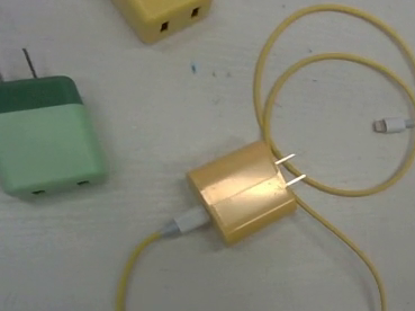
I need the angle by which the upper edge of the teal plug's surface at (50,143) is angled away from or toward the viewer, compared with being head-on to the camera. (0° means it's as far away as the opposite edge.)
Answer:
8 degrees away
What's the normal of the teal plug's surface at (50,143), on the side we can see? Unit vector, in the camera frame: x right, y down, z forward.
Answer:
x=0.12, y=-0.14, z=-0.98
